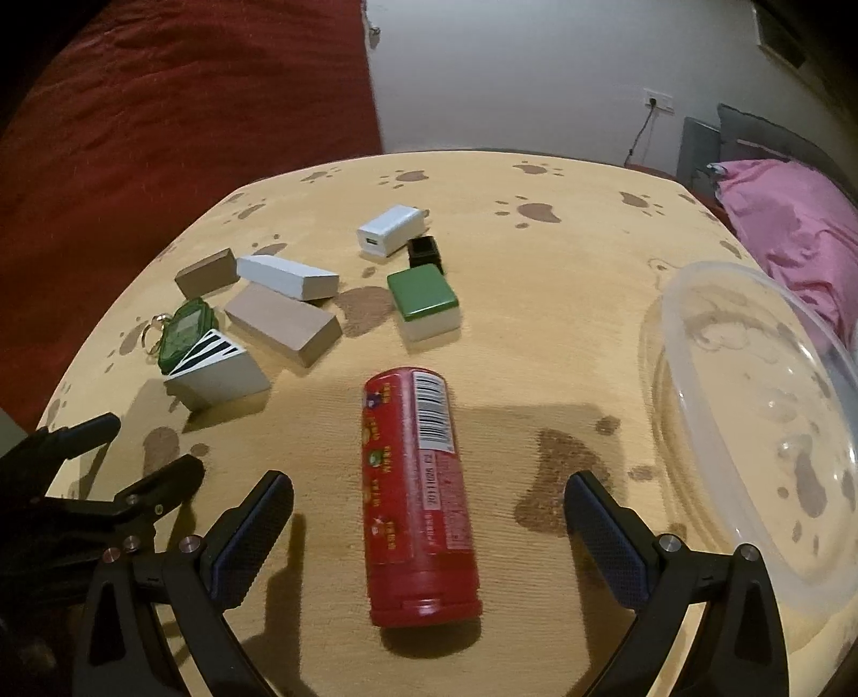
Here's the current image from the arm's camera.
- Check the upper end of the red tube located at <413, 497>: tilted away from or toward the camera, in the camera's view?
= away from the camera
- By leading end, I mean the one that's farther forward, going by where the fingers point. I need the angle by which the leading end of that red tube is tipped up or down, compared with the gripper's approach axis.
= 38 degrees up
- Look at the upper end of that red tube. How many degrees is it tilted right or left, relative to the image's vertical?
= 5 degrees left
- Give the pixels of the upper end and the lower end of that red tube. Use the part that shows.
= <404, 367> and <425, 625>
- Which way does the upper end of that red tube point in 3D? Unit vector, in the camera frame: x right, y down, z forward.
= x=-0.09, y=-0.74, z=0.66
